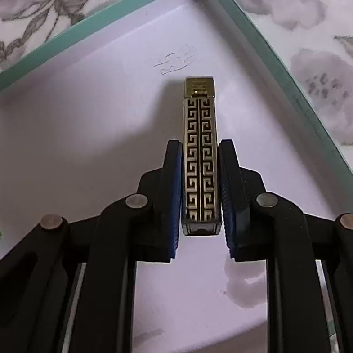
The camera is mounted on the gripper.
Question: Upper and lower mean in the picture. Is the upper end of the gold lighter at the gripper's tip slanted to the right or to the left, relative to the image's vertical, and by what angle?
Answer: left by 1 degree

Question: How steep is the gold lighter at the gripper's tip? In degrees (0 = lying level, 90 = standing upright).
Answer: 21 degrees

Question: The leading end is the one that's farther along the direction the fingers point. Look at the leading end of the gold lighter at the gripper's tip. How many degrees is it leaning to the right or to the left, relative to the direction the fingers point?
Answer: 0 degrees

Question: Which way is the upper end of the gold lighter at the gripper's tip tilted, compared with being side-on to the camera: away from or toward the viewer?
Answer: away

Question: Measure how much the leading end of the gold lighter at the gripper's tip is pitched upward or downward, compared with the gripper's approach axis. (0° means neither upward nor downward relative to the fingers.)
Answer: up by 32 degrees

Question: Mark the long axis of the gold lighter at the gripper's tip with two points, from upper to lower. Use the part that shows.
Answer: 199,77 and 201,235

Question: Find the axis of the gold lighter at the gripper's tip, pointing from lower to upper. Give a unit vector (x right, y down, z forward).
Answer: (0.03, -0.93, 0.38)

